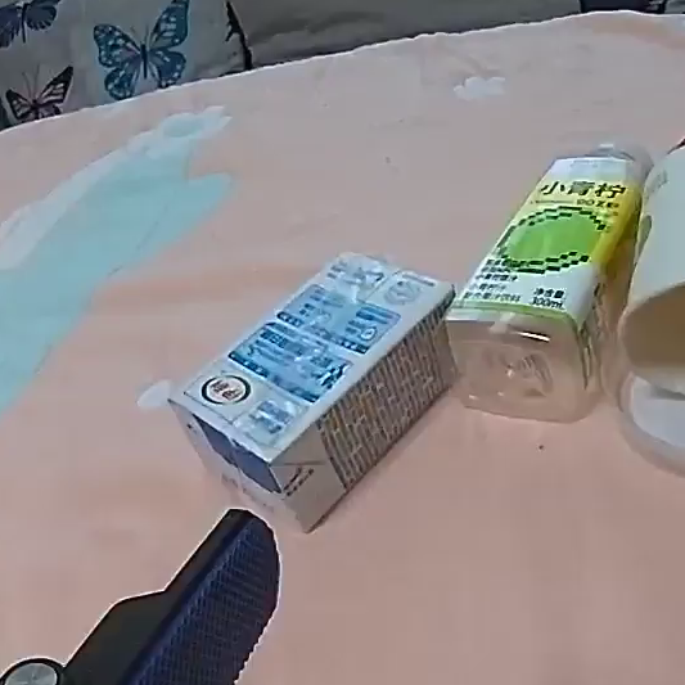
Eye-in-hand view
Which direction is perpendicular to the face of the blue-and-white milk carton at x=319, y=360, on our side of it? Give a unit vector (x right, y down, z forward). [-0.27, -0.74, -0.61]
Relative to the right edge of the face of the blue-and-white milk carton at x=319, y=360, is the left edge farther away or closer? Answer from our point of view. farther away
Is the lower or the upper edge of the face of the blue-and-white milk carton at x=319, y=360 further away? the upper edge
